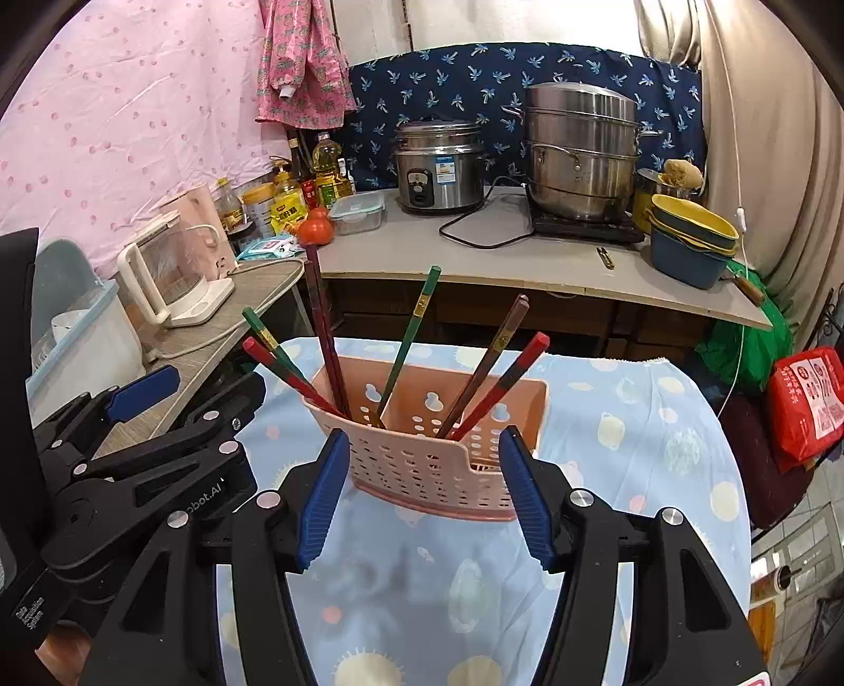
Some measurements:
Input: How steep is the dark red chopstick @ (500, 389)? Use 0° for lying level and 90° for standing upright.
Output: 64 degrees.
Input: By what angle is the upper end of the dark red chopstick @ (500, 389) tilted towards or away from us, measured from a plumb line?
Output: 0 degrees.
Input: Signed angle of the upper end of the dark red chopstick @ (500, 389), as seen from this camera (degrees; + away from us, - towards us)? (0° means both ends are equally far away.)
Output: -46
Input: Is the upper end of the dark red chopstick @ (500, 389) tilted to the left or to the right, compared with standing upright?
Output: Right.
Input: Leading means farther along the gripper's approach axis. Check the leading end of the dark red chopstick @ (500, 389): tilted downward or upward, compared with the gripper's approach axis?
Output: Down.
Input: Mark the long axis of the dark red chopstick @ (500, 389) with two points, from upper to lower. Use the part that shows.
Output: (546, 335) and (452, 442)
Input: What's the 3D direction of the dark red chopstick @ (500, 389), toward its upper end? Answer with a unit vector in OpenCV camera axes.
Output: [0.32, -0.65, -0.69]
